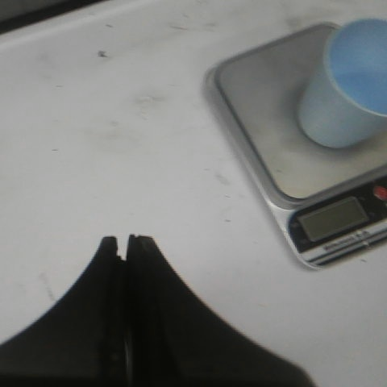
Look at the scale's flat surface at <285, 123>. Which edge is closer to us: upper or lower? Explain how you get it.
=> Normal (right, down, forward): (0.14, -0.26, -0.95)
Result: the lower edge
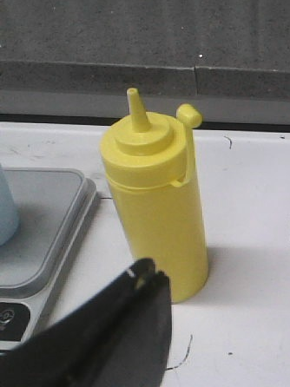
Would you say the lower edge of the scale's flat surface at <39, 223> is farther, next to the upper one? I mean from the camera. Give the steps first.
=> Normal (right, down, forward): (-0.16, -0.70, -0.70)
Result: nope
